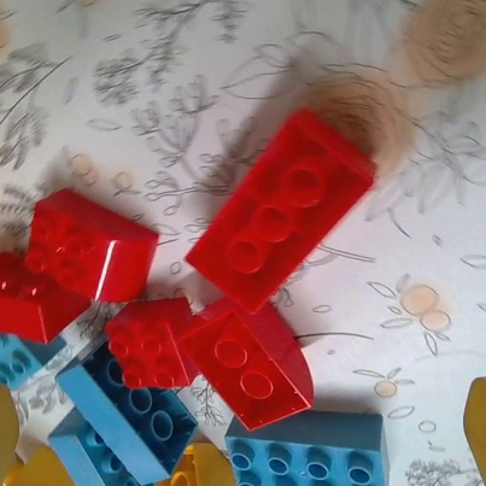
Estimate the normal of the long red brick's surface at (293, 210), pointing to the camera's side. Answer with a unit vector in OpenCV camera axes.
[-0.35, 0.35, -0.87]
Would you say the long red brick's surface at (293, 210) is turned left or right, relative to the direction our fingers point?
Left.
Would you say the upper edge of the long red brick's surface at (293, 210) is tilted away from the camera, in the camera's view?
No.
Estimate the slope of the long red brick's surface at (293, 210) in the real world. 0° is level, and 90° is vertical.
3°.
